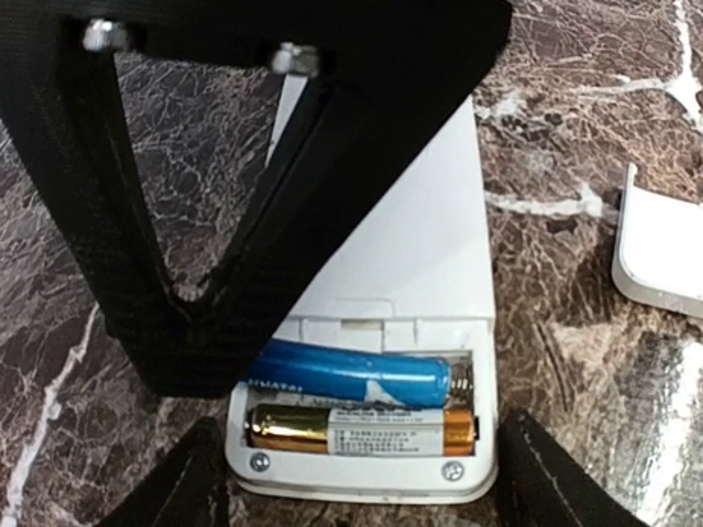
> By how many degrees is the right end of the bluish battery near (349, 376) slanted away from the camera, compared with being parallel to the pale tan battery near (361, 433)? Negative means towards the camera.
3
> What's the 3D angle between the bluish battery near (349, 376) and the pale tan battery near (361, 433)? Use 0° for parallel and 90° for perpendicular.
8 deg.
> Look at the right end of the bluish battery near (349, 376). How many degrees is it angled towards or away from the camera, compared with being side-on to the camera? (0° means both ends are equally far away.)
5 deg towards the camera.
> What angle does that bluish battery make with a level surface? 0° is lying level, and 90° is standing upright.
5 deg.
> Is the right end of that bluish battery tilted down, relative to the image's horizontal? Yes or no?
Yes.
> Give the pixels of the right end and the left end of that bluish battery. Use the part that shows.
(450, 388) and (249, 358)
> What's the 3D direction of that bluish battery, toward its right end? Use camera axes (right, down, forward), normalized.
(0.98, 0.13, -0.11)
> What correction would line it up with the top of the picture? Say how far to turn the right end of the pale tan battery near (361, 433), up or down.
Turn it 1 deg up.
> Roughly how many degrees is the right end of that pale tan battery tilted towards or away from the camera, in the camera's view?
7 deg towards the camera.
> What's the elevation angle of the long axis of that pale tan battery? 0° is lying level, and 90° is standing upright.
0 deg.
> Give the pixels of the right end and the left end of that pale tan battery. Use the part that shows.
(475, 431) and (246, 426)
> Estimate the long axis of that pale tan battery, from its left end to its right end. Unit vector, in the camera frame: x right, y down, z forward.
(0.99, -0.01, -0.14)
